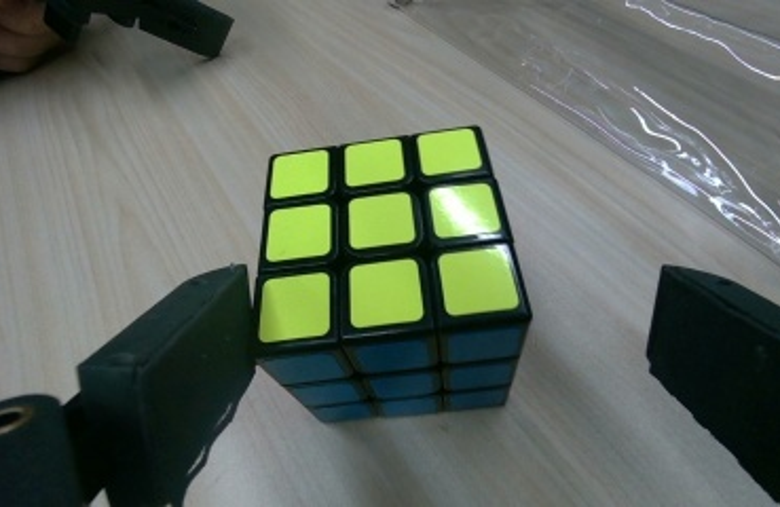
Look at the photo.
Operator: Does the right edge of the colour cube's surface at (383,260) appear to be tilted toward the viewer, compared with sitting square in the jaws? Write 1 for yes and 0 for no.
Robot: 1
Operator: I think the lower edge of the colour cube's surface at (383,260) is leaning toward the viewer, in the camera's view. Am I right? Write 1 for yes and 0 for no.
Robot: 1
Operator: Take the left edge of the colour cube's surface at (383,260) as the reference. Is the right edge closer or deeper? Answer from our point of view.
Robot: closer
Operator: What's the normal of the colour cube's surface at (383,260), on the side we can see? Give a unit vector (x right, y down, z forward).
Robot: x=-0.18, y=-0.51, z=-0.84
